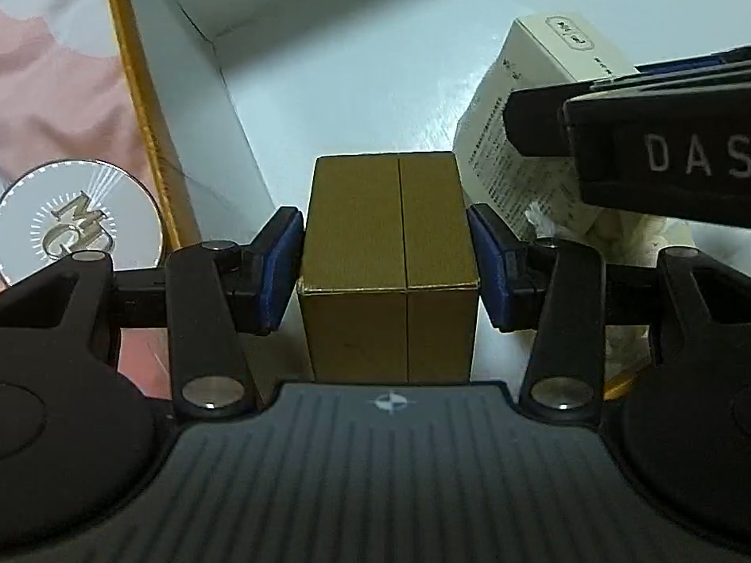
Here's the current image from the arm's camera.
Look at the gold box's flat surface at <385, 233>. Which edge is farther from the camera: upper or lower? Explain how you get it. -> Normal (right, down, forward): (-0.08, -0.60, -0.79)
Result: upper
